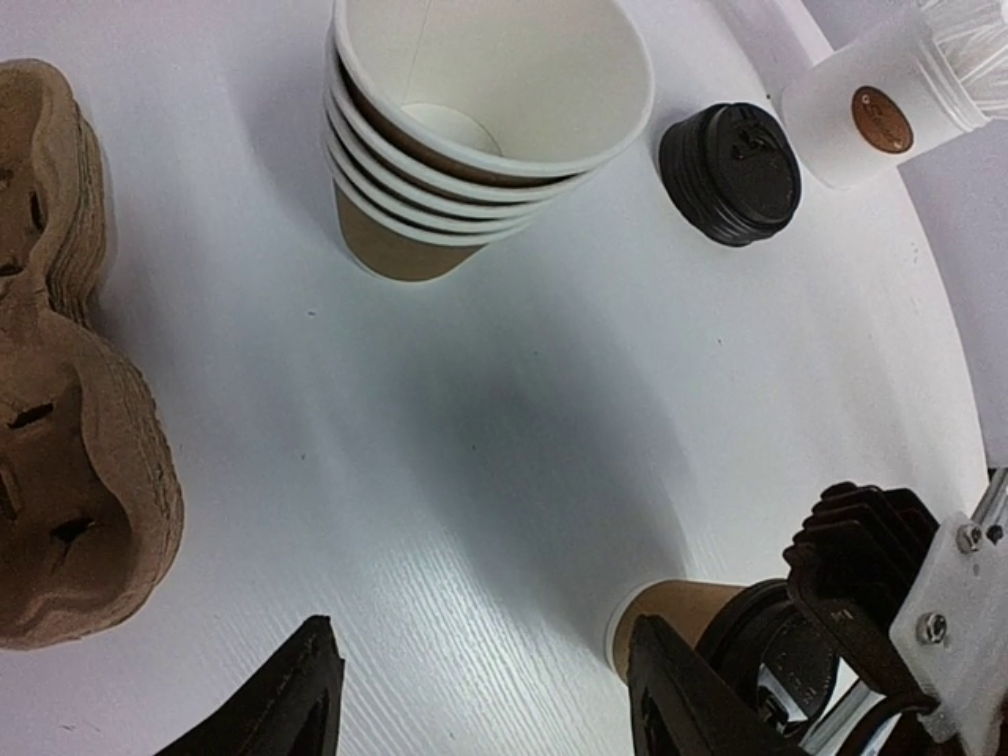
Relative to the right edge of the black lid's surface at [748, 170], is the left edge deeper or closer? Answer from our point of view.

Closer.

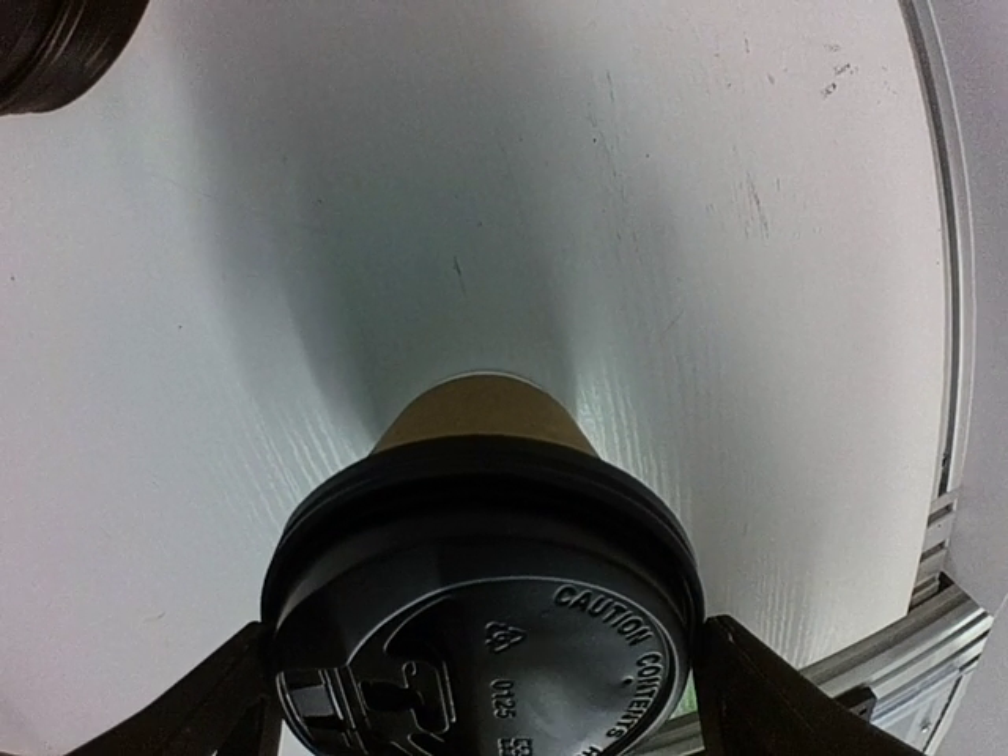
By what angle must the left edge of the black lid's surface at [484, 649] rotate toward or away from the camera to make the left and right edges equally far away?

Turn it away from the camera by 4°.

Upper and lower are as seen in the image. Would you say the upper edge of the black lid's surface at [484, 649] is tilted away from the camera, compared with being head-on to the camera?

No.

